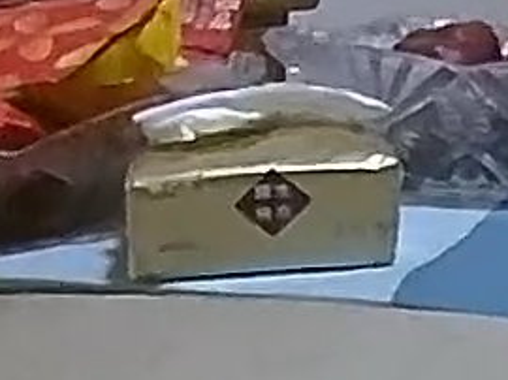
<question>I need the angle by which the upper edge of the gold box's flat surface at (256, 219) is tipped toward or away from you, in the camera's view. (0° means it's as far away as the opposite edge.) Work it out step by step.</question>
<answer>Normal (right, down, forward): x=-0.01, y=0.11, z=-0.99
Result: toward me by 8 deg</answer>
